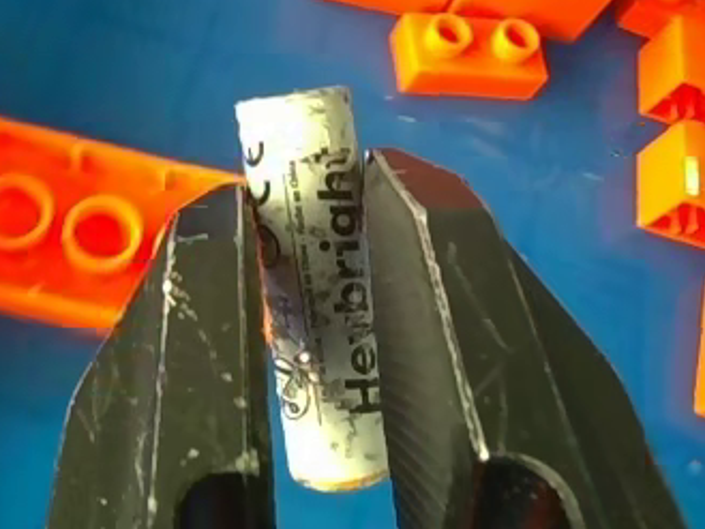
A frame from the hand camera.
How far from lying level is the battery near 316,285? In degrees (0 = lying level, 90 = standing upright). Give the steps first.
Ends: upper 296,91; lower 336,491
Axis, lower to upper (right, down, forward): (-0.09, -0.97, -0.21)
Up: (0.30, -0.35, -0.89)
Result: 30°.

